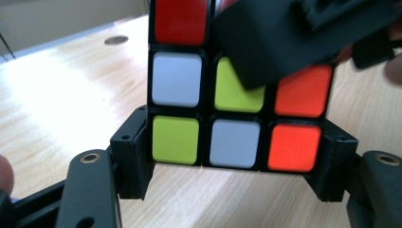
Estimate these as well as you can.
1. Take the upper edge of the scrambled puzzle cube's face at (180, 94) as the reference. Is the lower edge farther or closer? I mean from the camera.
Farther.
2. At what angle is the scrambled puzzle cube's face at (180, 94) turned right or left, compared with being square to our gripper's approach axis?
4 deg left.
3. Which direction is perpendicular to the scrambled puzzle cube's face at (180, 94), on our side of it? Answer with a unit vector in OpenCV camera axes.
x=-0.06, y=0.26, z=-0.96
